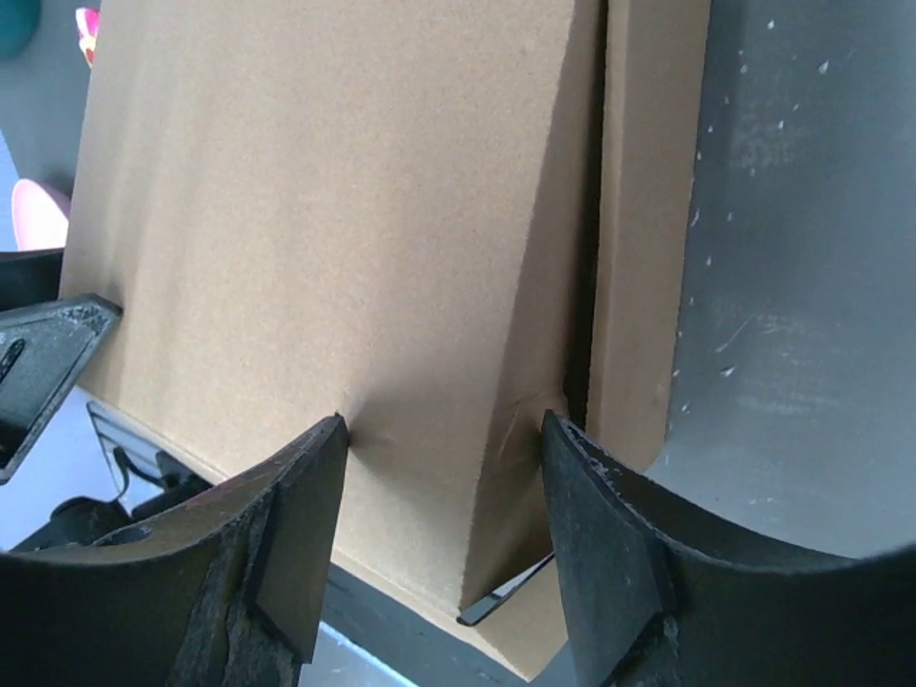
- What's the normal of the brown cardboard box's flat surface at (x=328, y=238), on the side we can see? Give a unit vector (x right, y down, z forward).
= x=-0.57, y=-0.02, z=-0.82
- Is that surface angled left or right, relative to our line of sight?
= Left.
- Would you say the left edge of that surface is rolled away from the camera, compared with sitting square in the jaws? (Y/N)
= Y
